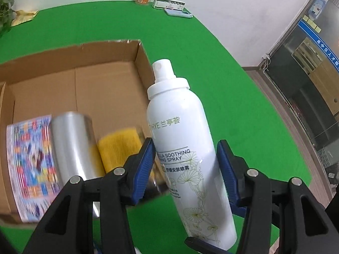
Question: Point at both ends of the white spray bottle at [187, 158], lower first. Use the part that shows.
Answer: [218, 253] and [160, 59]

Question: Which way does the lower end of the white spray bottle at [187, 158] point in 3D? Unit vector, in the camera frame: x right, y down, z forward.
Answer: (0.26, 0.96, 0.01)

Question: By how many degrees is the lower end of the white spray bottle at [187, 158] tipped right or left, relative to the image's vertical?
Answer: right by 17 degrees

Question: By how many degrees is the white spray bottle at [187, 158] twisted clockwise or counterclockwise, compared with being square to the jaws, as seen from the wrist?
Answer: counterclockwise by 17 degrees

